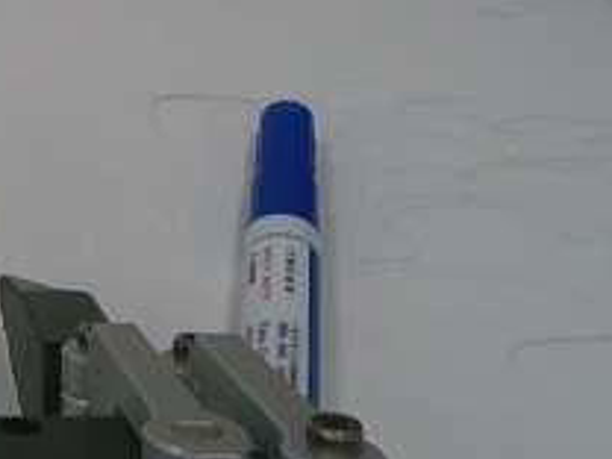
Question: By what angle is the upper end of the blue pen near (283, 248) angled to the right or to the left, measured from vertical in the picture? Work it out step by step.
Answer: Ends: upper (283, 101); lower (282, 401)
Result: 0°

